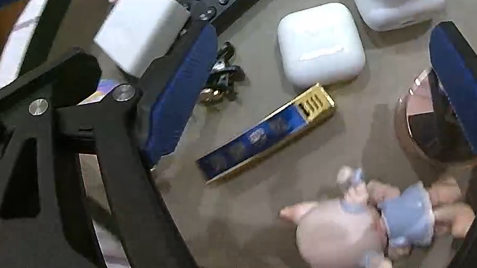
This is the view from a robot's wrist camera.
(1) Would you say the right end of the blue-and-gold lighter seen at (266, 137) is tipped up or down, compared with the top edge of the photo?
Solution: up
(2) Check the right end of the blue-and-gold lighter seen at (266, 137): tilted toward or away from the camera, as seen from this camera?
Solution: toward the camera
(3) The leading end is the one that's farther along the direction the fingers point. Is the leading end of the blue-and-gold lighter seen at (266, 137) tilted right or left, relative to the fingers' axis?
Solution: right
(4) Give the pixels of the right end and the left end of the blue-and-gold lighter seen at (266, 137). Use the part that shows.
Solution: (328, 93) and (202, 176)
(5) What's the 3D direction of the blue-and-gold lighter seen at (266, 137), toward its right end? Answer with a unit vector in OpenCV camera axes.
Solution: x=0.79, y=-0.55, z=-0.26
